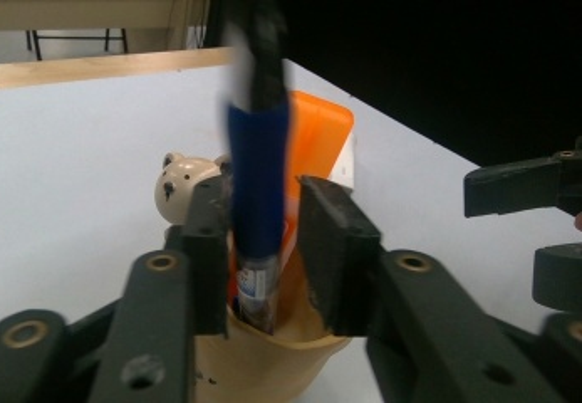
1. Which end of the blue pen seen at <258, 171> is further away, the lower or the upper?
the lower end
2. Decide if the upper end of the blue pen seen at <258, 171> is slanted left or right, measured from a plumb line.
left
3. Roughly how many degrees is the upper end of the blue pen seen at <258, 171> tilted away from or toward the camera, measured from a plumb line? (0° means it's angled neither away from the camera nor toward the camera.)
away from the camera by 7 degrees
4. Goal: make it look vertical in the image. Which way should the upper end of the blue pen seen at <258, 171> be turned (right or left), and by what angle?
turn it left by 1 degree
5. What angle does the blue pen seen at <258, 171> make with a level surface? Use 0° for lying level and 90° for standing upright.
73 degrees
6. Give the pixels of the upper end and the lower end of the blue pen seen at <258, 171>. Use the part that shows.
<261, 0> and <255, 330>
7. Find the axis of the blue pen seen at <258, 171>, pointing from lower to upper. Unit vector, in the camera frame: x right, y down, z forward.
x=0.06, y=-0.87, z=-0.49
